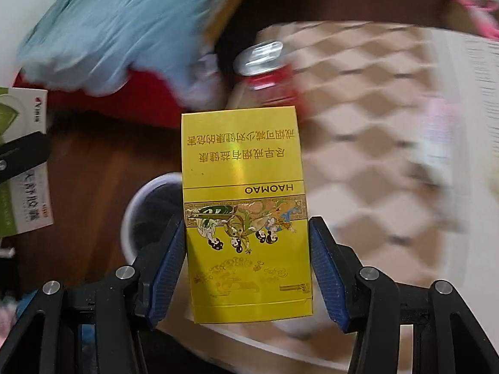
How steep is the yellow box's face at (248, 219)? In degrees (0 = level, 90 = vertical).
25 deg

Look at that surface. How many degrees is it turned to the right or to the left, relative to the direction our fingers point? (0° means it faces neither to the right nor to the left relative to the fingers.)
Left by 2 deg

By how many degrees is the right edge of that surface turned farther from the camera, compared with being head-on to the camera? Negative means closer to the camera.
-2

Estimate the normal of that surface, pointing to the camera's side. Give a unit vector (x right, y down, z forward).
[-0.03, -0.09, -1.00]

